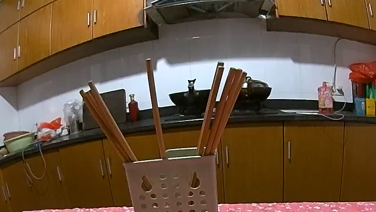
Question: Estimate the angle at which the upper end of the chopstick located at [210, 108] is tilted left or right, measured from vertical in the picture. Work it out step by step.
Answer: Ends: upper [221, 62]; lower [199, 155]
Result: 13 deg right

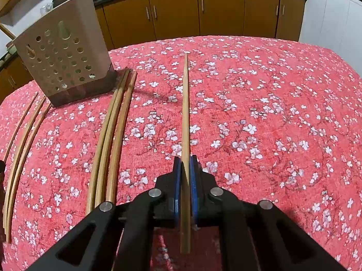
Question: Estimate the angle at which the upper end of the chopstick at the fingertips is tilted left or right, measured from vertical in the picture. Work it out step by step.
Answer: Ends: upper [185, 53]; lower [185, 253]
Result: 0 deg

